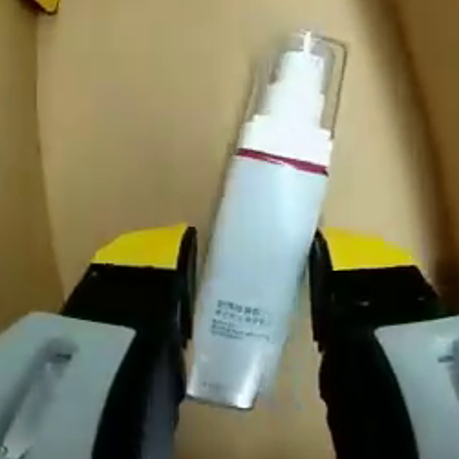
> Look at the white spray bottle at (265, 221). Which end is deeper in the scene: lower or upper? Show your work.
Ends: upper (308, 32); lower (211, 403)
Axis, lower to upper (right, down, forward): x=0.26, y=-0.96, z=0.07
Result: The upper end
